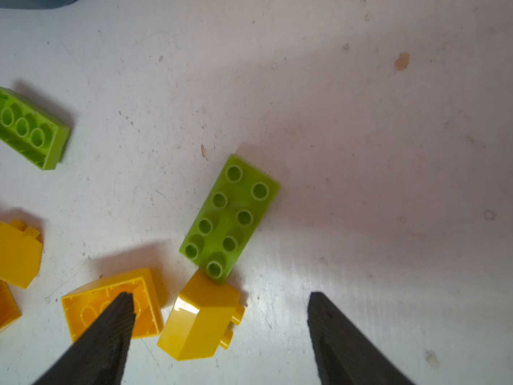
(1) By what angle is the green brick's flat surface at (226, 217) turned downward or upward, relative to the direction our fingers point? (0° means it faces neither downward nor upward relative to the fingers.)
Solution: 22 degrees up
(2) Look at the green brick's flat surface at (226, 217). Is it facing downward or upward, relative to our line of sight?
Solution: Down
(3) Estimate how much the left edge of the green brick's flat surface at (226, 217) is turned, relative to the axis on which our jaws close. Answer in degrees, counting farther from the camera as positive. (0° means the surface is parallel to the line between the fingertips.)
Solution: 10
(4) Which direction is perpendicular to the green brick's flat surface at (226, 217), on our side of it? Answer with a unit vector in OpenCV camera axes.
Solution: [-0.01, 0.17, -0.98]
